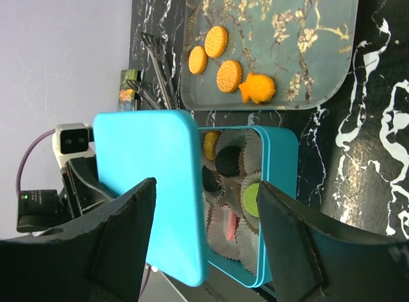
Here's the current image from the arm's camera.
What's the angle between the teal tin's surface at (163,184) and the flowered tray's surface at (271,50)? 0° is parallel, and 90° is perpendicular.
16°

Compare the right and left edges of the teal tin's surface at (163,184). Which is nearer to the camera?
Right

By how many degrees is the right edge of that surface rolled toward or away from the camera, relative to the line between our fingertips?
40° toward

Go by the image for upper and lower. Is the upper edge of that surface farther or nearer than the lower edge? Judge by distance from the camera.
Nearer

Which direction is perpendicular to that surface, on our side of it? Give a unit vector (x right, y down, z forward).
(-0.65, 0.18, -0.74)

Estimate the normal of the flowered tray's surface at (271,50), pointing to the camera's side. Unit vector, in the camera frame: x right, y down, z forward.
(-0.81, 0.01, -0.59)

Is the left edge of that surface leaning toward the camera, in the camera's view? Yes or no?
No

